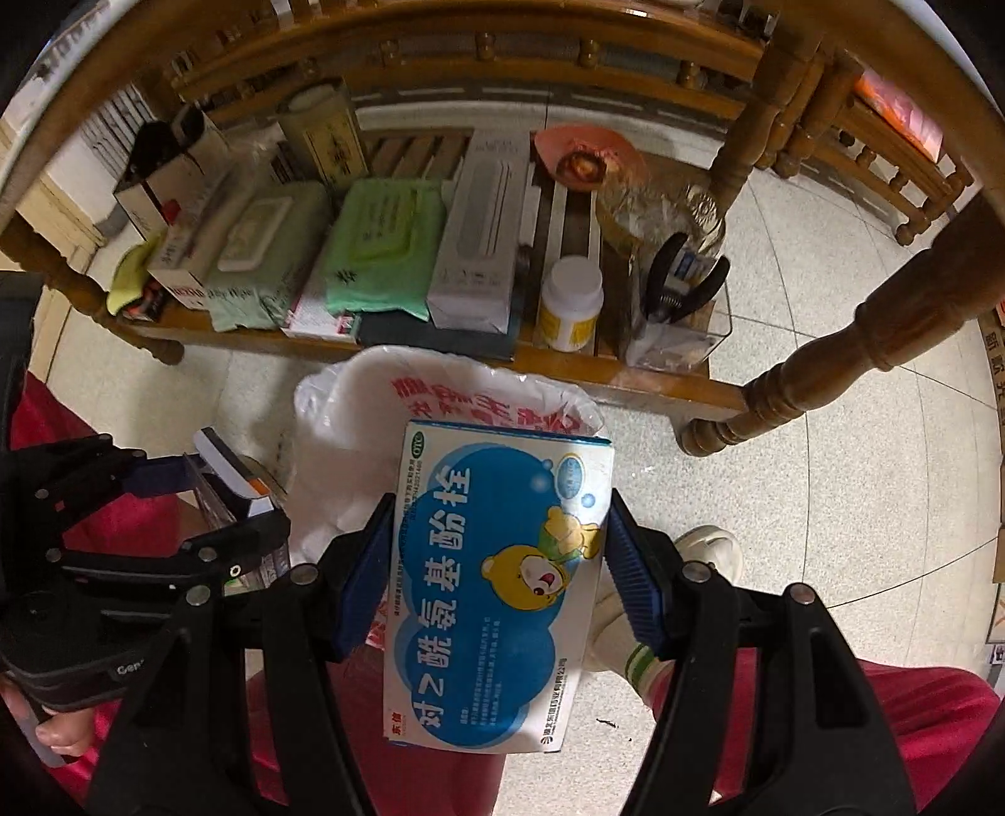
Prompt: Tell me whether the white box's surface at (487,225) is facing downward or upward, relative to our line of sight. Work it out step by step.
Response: Normal (right, down, forward): [0.01, -0.27, -0.96]
Result: up

